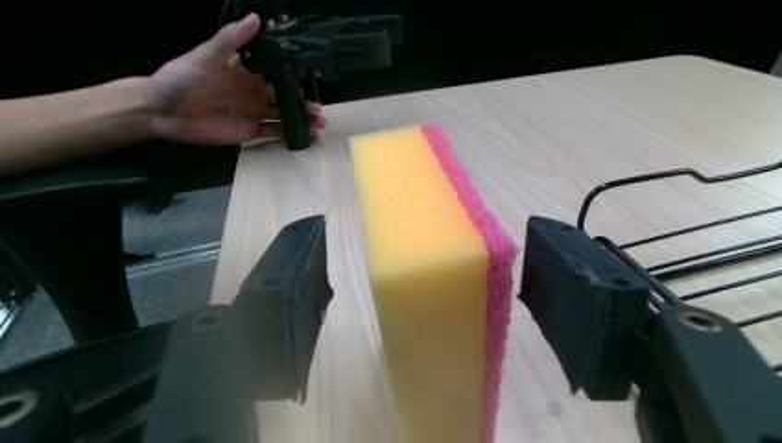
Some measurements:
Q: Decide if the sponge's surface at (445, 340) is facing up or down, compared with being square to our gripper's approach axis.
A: down
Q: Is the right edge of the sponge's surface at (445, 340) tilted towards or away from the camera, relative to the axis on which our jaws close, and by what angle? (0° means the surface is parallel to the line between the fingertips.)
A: away by 6°
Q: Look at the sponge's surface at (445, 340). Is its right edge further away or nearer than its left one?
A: further away
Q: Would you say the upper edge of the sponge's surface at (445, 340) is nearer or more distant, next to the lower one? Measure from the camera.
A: nearer
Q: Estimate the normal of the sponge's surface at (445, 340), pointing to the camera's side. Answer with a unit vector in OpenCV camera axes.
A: (0.10, 0.54, -0.83)
